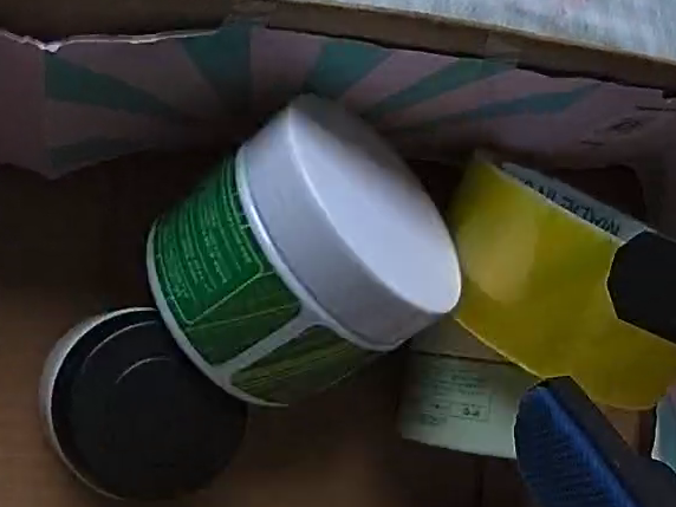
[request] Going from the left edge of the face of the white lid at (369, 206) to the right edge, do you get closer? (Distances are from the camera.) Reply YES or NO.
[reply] NO
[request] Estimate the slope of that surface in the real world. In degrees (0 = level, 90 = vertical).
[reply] 32°
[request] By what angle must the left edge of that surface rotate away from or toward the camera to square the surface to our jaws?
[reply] Turn it 32° away from the camera
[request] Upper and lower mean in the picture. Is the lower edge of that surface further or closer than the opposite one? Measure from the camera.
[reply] Closer
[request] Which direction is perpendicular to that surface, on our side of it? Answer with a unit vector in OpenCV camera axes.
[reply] (0.66, -0.42, -0.62)
